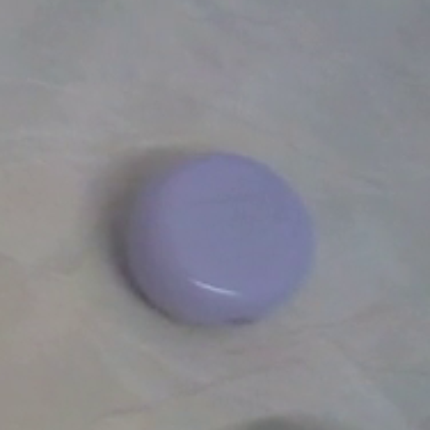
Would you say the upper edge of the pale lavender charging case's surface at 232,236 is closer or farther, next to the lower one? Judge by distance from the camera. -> farther
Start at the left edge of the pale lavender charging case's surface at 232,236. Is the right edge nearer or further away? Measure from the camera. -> further away
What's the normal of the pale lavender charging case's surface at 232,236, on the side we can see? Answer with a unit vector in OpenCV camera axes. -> [0.50, -0.48, -0.72]
